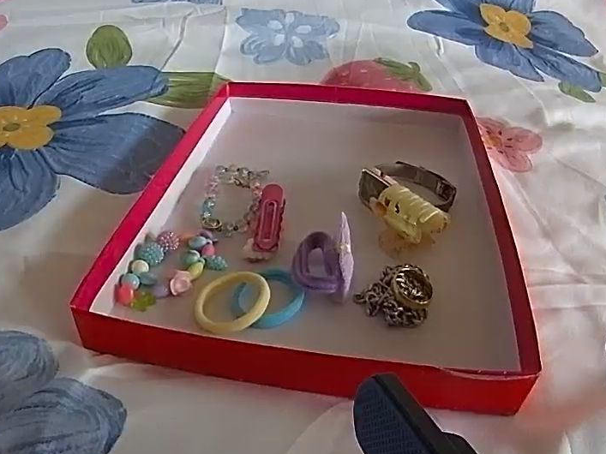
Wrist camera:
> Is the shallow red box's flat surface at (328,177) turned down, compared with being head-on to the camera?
no
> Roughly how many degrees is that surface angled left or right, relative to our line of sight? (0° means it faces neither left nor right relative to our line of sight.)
6 degrees right
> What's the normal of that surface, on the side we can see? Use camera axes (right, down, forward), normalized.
(0.04, -0.80, -0.60)
